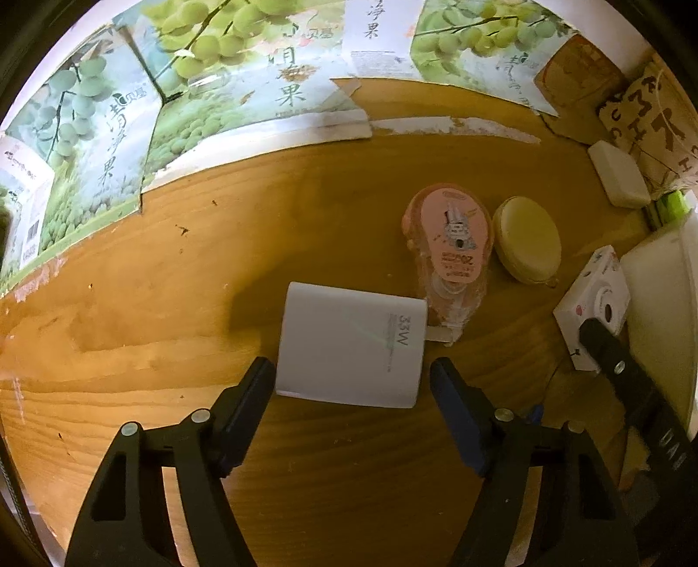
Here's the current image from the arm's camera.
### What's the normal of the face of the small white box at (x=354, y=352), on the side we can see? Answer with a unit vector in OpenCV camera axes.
(0.07, -0.15, -0.99)

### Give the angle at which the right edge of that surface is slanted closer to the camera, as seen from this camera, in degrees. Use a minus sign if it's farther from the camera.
-5

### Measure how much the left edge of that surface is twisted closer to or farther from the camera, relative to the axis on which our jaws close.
3° closer to the camera

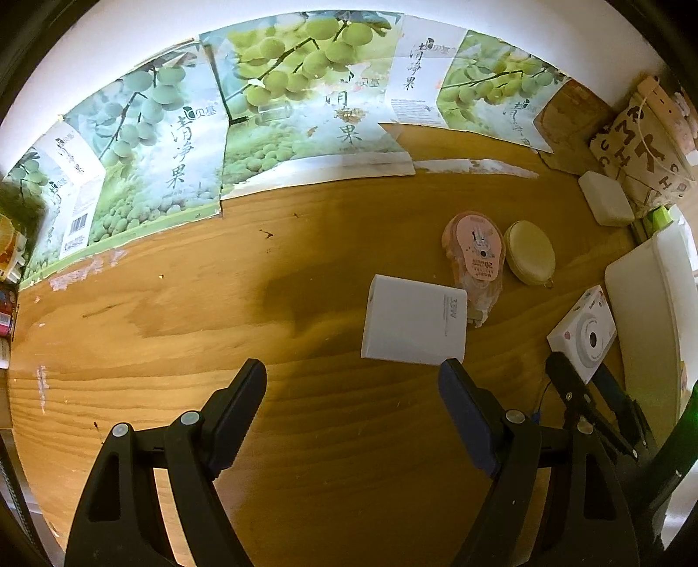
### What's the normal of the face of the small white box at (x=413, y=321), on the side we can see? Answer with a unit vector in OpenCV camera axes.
(0.07, -0.26, -0.96)

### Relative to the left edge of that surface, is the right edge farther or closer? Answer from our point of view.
farther

